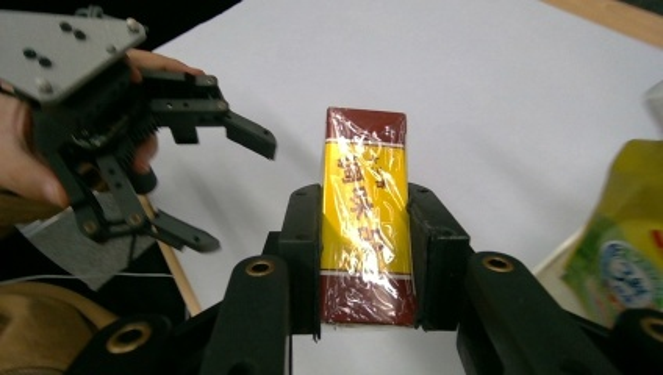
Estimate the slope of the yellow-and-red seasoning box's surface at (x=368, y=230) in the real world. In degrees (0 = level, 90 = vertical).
12°

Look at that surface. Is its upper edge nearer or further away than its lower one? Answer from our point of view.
further away

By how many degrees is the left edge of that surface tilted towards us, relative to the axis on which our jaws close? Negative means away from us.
-2

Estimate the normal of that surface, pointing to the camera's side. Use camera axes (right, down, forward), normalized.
(-0.03, -0.36, -0.93)

